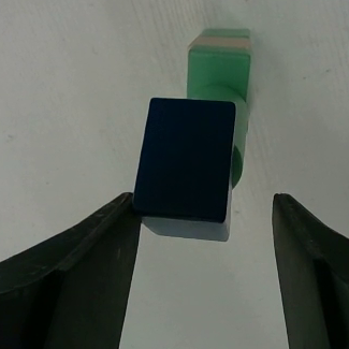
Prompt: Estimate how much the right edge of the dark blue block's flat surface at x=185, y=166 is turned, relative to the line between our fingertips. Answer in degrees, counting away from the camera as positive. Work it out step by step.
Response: Normal (right, down, forward): x=-0.15, y=-0.31, z=-0.94
Line between the fingertips: x=0.99, y=0.01, z=-0.10
Result: -3

